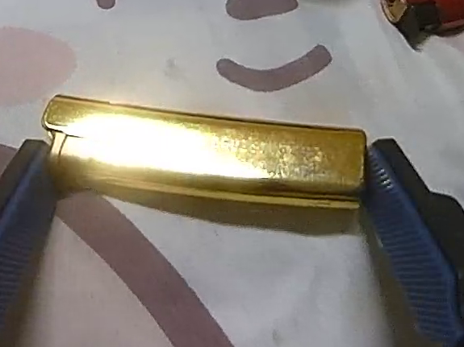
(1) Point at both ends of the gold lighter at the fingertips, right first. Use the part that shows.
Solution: <363, 174> and <40, 133>
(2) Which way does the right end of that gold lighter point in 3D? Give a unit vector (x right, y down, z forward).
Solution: (0.99, 0.12, 0.00)
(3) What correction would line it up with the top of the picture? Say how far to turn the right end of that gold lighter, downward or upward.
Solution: turn it up by 7 degrees
